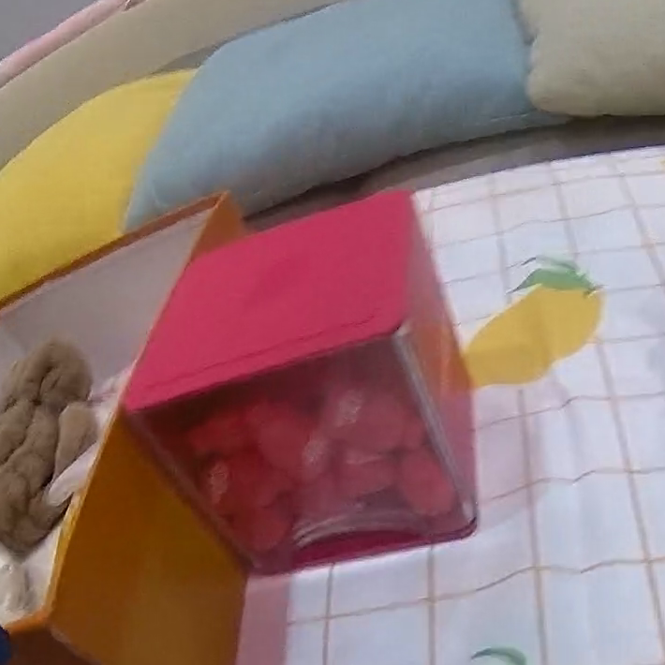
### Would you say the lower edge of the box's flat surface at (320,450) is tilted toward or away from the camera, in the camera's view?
Away

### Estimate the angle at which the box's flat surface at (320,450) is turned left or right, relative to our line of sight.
Left by 11 degrees

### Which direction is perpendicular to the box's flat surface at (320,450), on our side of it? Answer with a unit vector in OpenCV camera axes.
(-0.14, 0.53, -0.83)

